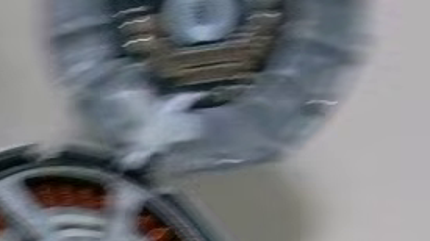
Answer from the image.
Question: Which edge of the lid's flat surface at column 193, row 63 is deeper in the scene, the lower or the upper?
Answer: upper

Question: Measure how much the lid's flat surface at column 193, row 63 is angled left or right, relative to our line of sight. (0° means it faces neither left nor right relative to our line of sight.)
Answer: right by 10°

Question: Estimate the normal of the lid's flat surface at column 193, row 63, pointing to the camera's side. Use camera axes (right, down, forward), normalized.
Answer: [0.19, -0.45, -0.87]

